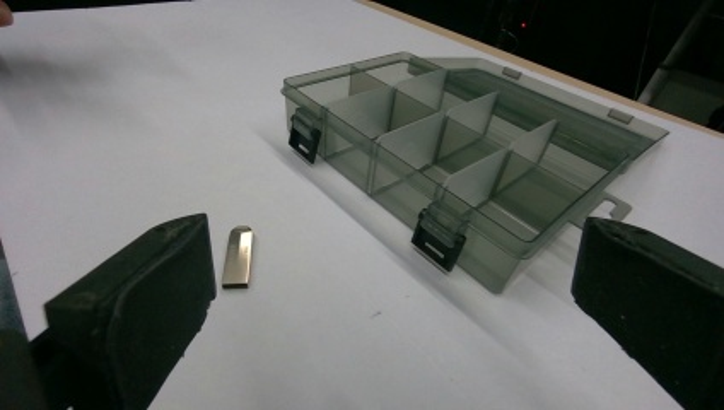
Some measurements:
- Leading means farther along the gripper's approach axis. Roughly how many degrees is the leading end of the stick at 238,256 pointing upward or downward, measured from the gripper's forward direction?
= 26° up
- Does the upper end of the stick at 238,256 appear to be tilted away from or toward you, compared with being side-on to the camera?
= away
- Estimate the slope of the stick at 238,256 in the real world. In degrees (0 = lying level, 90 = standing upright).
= 2°
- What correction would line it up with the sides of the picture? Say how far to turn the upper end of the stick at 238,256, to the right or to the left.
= turn it 7° left
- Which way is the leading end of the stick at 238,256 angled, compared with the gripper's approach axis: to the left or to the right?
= left
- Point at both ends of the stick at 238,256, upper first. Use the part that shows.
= 242,225 and 234,288
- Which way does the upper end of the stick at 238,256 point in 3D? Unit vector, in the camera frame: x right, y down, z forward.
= (-0.13, -0.69, 0.71)
